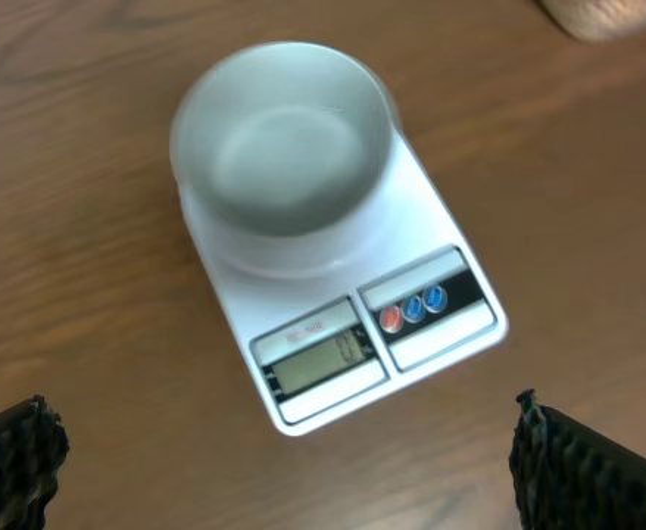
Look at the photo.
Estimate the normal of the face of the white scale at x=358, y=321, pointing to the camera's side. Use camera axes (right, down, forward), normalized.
(0.02, -0.19, -0.98)
